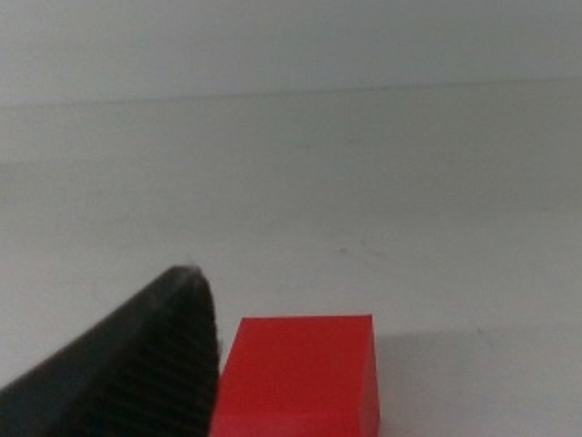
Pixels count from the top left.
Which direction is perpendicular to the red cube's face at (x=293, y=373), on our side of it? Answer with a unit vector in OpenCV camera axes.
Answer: x=-0.10, y=-0.84, z=-0.53
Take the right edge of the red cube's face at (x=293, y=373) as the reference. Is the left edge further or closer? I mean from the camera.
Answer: Further
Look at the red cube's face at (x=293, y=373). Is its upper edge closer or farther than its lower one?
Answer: Farther
